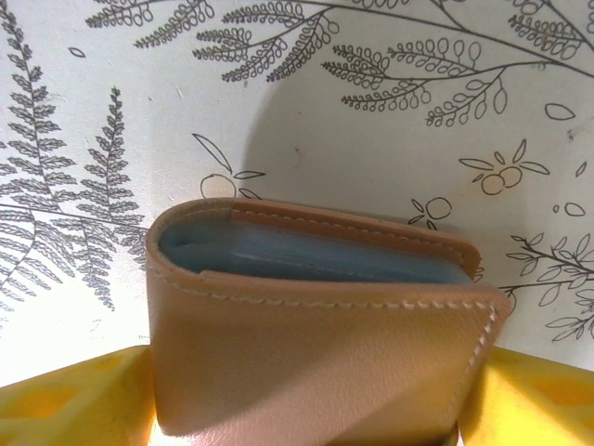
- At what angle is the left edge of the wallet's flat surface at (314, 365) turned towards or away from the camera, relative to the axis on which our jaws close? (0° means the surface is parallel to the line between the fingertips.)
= 4° away
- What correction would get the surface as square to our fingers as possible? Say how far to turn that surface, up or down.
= Turn it 1° up
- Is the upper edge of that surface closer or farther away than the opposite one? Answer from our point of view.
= Closer
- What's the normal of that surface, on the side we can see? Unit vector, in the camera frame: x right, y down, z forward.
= (-0.07, 0.44, -0.89)
